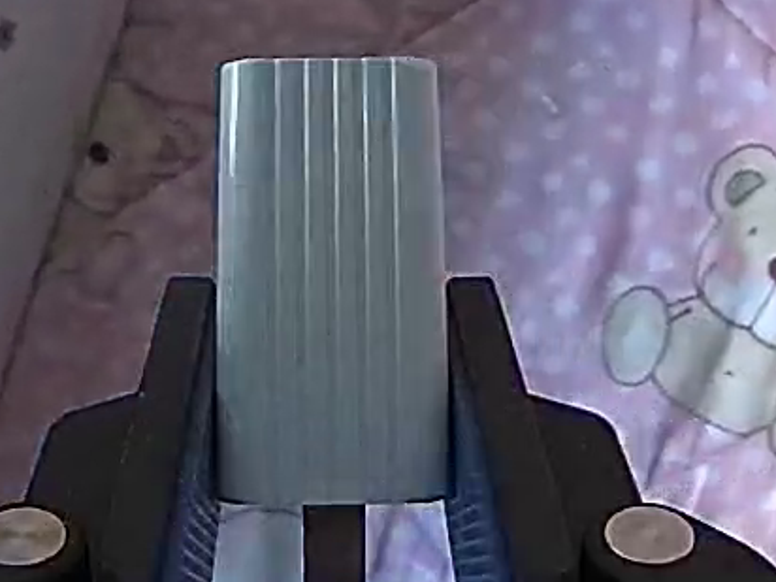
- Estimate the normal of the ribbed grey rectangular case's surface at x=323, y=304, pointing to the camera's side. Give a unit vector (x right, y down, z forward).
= [0.02, -0.08, -1.00]
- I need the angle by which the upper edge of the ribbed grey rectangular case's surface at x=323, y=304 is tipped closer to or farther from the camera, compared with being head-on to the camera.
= farther from the camera by 4 degrees
